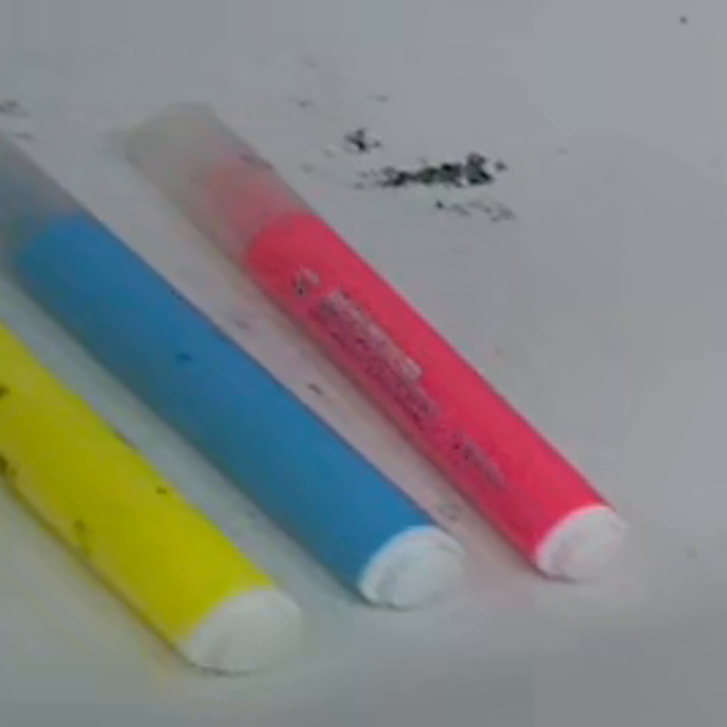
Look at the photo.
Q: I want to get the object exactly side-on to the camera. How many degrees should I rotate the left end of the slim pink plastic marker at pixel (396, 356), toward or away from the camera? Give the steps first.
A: Ends: left (157, 117); right (605, 565)
Axis, right to left (right, down, forward): (-0.43, -0.56, 0.71)
Result: turn it toward the camera by 46 degrees
